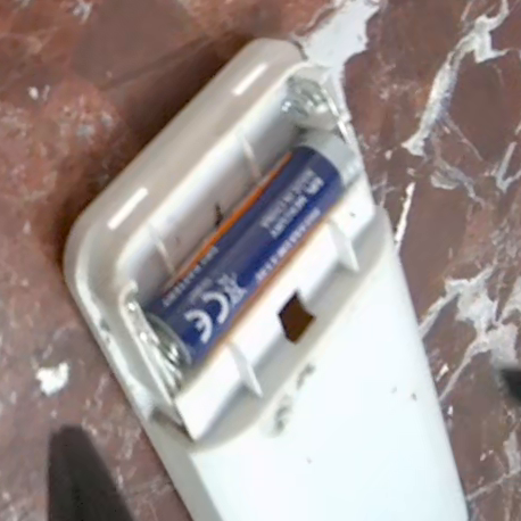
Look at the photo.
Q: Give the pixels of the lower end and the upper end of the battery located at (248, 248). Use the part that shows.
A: (163, 349) and (336, 146)
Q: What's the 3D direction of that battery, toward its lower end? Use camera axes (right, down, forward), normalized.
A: [-0.60, 0.69, -0.40]
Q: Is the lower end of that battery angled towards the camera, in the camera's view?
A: Yep
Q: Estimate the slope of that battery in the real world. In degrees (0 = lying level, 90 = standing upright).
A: 0 degrees
